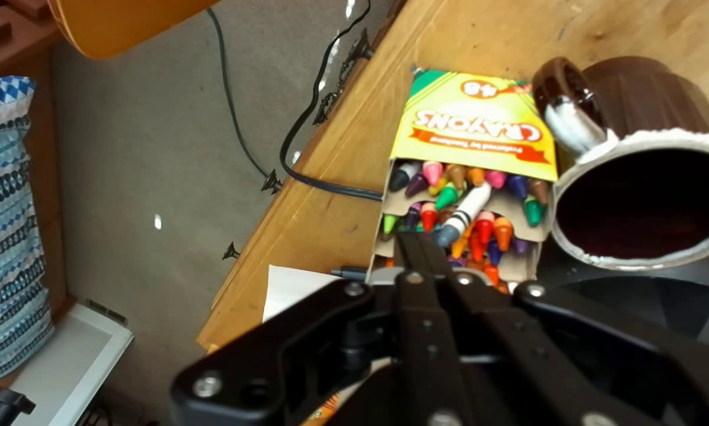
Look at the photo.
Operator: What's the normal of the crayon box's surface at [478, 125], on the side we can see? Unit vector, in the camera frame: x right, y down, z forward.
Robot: x=-0.03, y=-0.68, z=-0.73
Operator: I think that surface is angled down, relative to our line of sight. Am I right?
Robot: No
